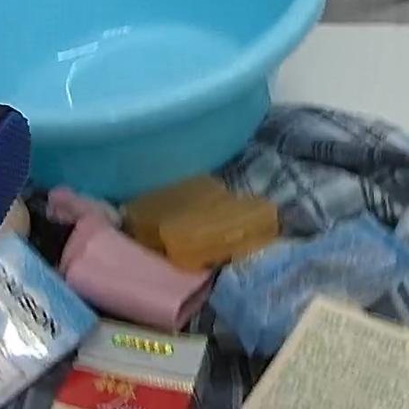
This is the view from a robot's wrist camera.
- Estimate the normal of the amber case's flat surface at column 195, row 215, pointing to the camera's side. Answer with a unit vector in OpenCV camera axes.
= (-0.25, -0.85, -0.46)
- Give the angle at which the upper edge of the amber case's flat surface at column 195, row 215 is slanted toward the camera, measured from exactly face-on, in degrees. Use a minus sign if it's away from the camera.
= -60
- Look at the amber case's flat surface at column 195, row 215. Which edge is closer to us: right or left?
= Right
